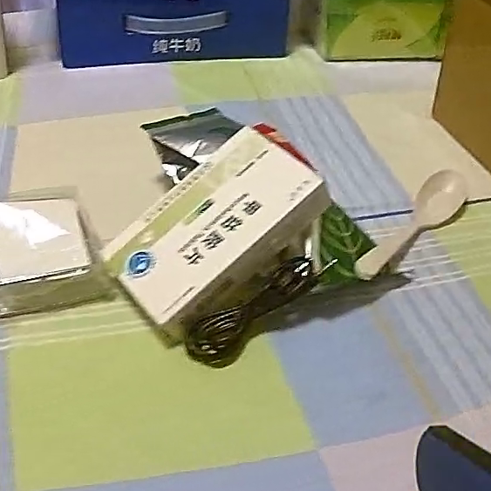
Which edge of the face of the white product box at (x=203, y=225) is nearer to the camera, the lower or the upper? lower
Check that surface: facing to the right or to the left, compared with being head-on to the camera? left
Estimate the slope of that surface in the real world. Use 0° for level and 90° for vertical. 26 degrees
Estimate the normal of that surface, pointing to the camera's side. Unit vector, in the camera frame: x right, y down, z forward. [-0.28, -0.51, -0.81]
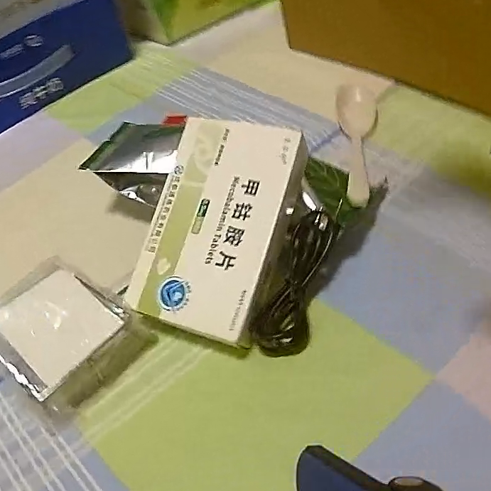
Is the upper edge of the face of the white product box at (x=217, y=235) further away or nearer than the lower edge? further away
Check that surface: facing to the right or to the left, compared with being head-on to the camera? left
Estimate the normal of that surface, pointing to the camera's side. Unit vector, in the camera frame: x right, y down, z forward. [-0.27, -0.32, -0.91]
